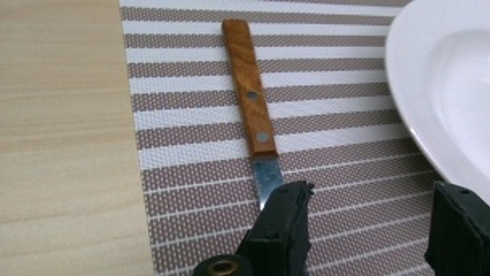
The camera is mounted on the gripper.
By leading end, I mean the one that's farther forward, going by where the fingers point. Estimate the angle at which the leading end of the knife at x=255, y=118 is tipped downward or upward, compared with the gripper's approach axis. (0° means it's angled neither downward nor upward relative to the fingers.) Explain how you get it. Ends: upper x=234, y=19; lower x=274, y=206
Axis, lower to upper (right, down, forward): (-0.14, -0.82, 0.56)
Fingers: (0.26, -0.15, 0.95)
Result: 50° up
